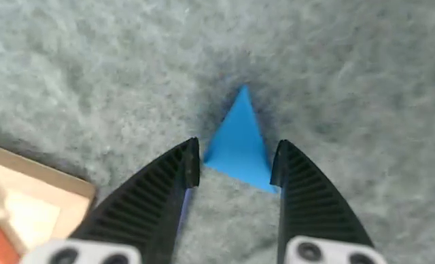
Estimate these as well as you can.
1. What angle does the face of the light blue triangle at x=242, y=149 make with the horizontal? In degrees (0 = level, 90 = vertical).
3 degrees
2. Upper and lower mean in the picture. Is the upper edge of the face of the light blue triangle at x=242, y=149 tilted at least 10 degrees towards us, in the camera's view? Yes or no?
yes
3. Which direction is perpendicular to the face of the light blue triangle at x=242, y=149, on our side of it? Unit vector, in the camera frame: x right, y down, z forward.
x=-0.04, y=0.38, z=-0.92
